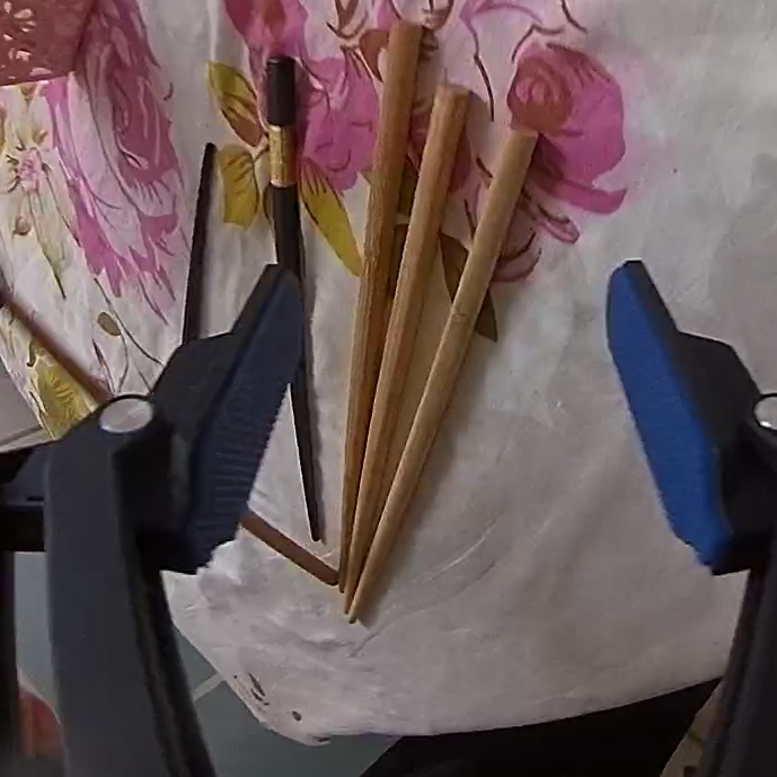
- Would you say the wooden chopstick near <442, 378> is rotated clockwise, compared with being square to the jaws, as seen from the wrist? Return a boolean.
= True
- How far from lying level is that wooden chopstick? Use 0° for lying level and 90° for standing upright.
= 1 degree.
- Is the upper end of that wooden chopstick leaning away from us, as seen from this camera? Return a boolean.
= False
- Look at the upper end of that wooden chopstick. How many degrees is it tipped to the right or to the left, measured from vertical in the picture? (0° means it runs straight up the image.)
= 19 degrees to the right.
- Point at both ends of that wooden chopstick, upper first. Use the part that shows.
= <524, 128> and <354, 621>
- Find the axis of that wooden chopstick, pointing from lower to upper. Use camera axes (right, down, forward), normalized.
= x=0.21, y=-0.72, z=-0.67
